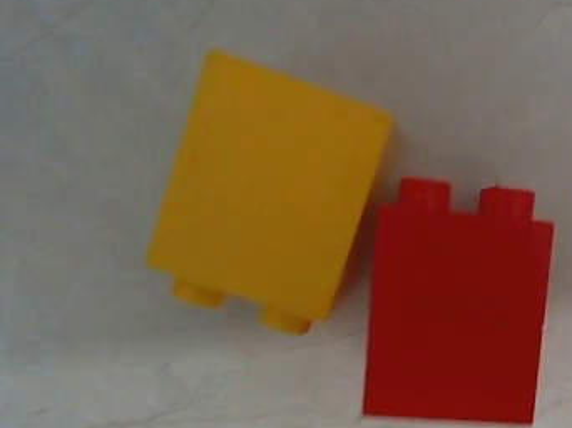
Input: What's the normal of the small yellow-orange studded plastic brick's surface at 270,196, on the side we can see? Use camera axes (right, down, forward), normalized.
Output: x=-0.21, y=0.04, z=-0.98
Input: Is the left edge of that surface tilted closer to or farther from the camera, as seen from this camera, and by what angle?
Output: farther by 13 degrees
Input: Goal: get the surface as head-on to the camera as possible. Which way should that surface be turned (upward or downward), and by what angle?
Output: turn it up by 1 degree
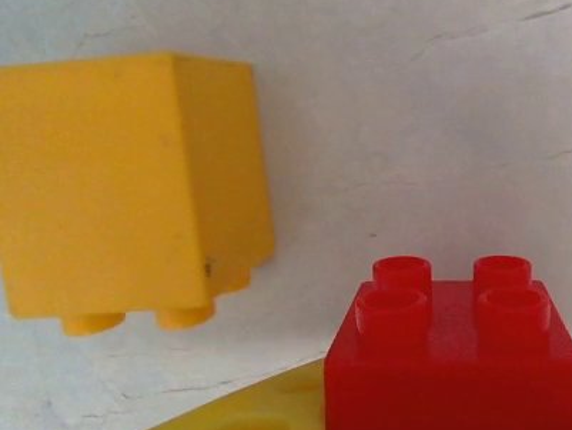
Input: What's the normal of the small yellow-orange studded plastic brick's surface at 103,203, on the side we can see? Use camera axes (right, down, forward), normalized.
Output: x=-0.28, y=0.20, z=-0.94
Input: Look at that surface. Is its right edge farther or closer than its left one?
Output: closer
